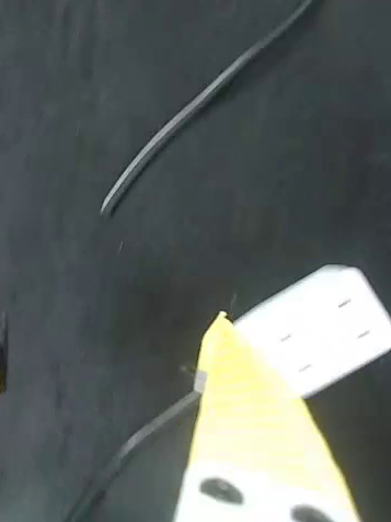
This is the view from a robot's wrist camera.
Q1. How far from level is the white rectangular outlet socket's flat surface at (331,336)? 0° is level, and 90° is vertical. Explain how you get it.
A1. Normal (right, down, forward): (0.18, 0.00, -0.98)
Up: (0.25, -0.01, -0.97)
Result: 4 deg

